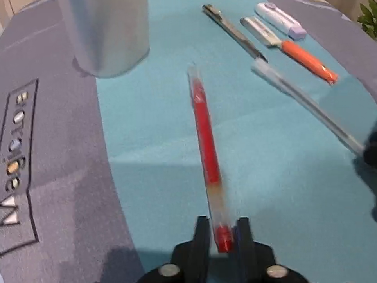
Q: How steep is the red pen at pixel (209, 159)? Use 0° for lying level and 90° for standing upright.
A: 0°
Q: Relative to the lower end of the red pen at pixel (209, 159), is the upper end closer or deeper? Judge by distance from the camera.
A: Deeper
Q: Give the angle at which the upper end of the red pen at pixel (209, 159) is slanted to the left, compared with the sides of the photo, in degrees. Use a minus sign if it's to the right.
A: 10
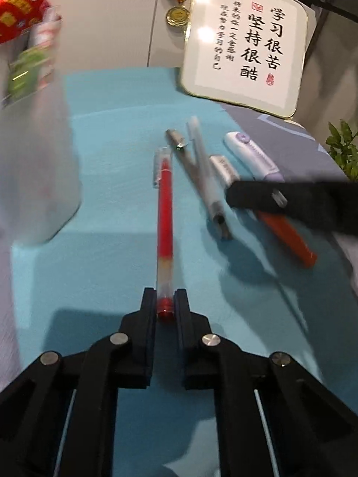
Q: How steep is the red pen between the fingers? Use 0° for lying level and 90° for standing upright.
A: 0°
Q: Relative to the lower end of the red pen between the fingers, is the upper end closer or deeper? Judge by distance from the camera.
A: Deeper
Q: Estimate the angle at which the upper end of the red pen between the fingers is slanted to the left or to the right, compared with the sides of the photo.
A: 0°
